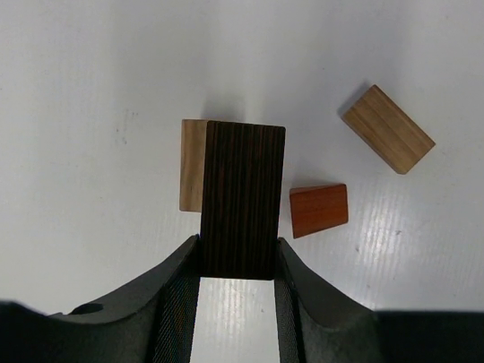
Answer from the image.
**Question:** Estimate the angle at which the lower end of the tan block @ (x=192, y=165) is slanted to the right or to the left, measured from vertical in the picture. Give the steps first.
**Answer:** Ends: lower (x=189, y=211); upper (x=195, y=119)
Result: 4° left.

